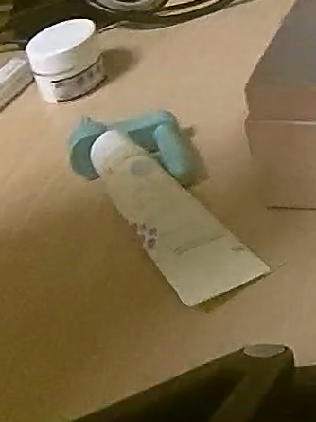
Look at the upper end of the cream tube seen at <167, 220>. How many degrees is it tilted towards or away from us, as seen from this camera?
46 degrees away

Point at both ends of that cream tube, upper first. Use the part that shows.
<98, 137> and <242, 300>

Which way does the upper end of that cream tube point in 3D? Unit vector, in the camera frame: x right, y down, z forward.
x=-0.47, y=-0.51, z=0.72

